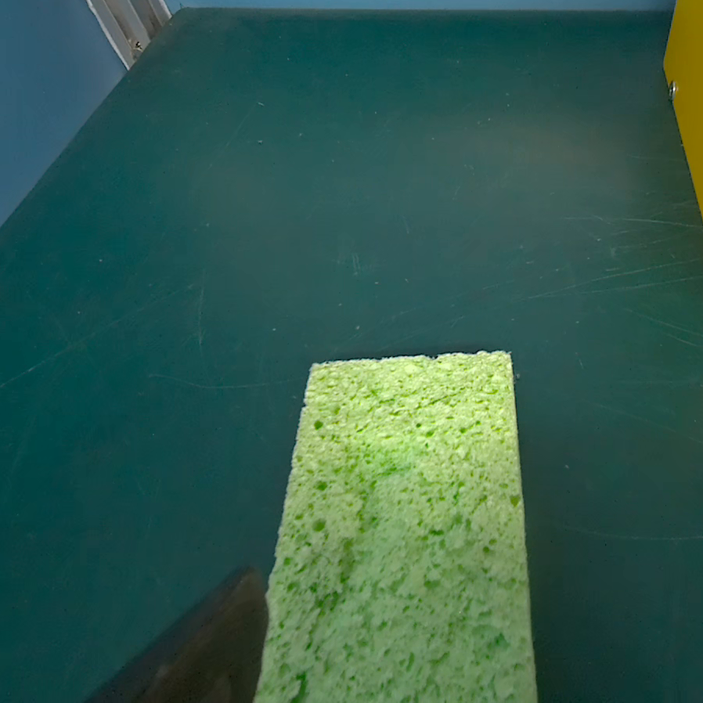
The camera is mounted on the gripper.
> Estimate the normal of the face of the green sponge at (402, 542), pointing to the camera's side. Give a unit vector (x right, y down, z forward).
[-0.27, -0.53, -0.80]
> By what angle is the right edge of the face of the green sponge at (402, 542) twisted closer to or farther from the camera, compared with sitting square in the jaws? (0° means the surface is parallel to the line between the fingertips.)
Closer to the camera by 1°.
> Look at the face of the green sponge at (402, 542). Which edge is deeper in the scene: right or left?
The left edge.
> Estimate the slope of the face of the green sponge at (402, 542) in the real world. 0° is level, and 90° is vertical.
1°.
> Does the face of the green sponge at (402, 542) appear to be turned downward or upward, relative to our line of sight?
Upward.
